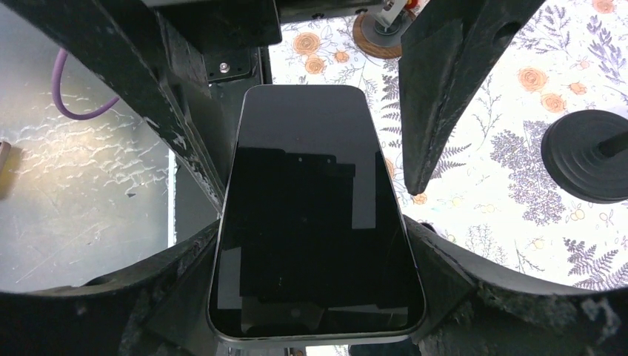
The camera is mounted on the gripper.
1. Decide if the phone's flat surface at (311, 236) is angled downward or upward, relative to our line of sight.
Upward.
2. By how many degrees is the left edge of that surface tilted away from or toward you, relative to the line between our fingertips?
2 deg toward me.
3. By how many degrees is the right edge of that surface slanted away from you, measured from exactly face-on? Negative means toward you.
1
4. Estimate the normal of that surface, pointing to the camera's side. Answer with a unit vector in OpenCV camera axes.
(0.02, -0.66, -0.75)
